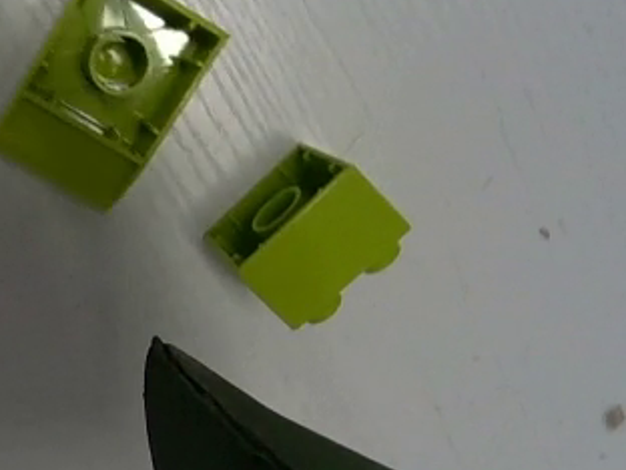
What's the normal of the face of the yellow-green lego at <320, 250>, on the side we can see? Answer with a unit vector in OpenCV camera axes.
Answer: [0.32, 0.25, -0.92]
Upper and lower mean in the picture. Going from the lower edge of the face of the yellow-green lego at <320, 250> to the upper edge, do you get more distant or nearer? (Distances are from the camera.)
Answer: nearer
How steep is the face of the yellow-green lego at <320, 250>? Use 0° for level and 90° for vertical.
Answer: 0 degrees
